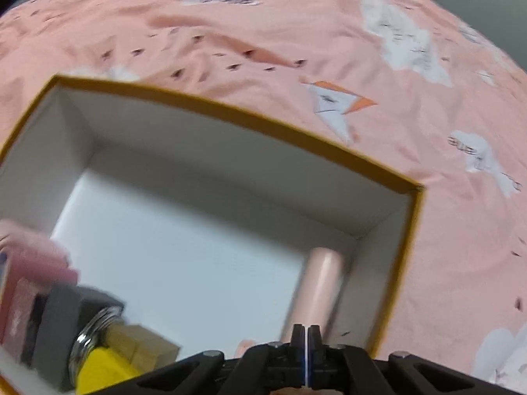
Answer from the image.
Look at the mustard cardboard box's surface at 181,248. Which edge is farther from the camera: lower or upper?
The upper edge
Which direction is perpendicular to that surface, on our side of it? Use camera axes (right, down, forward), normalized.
[0.04, -0.41, -0.91]
